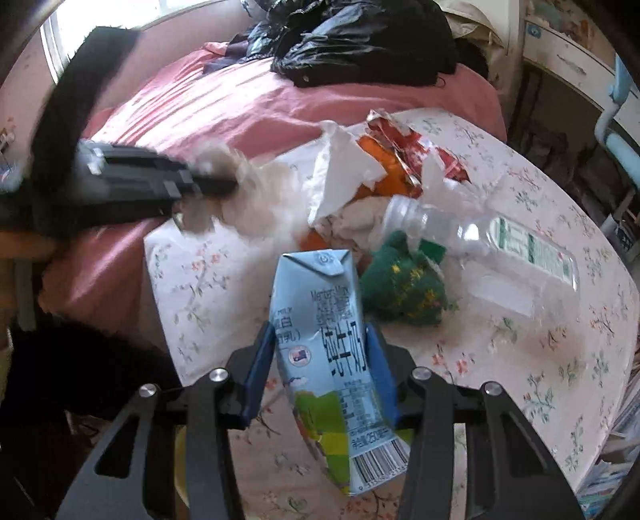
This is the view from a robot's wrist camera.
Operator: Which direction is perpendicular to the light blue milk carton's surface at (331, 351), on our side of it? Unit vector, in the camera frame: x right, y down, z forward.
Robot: x=0.00, y=-0.43, z=-0.90
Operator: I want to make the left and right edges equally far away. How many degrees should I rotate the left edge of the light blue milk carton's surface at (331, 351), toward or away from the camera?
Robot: Turn it 3 deg away from the camera.
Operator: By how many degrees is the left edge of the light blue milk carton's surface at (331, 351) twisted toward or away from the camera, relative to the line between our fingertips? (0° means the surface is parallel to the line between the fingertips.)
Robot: 0 deg.
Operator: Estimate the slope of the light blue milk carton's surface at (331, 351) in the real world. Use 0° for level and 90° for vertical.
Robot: 8 deg.
